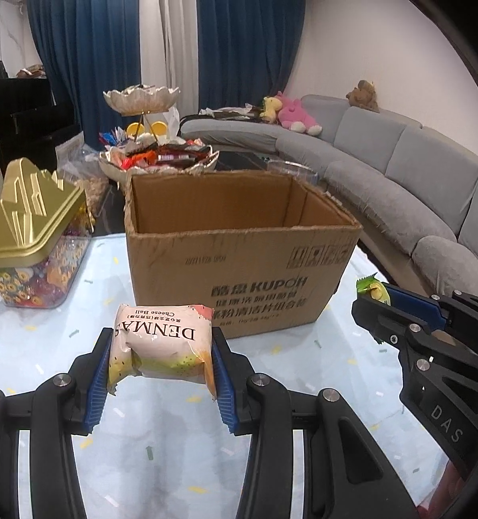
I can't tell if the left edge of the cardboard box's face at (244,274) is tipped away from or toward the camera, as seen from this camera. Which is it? toward
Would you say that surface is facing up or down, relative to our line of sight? down
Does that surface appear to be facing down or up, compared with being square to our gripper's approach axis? down
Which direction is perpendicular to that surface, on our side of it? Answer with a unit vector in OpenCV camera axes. [0.32, 0.62, -0.72]
